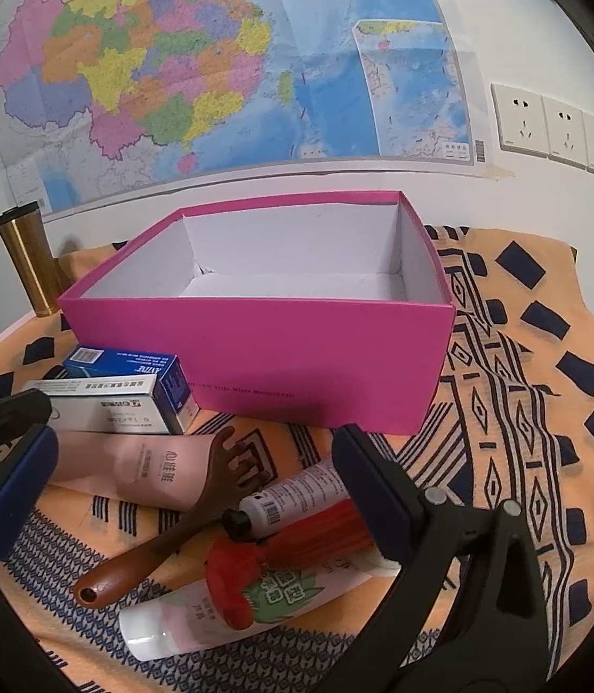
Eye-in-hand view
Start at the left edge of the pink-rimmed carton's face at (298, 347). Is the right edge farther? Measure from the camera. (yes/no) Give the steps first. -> Normal (right, down, forward): (-0.19, 0.63, -0.75)
Result: No.
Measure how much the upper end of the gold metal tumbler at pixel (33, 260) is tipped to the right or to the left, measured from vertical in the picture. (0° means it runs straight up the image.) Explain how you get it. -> Ends: upper (14, 207); lower (55, 313)
Result: To the left by 21°.
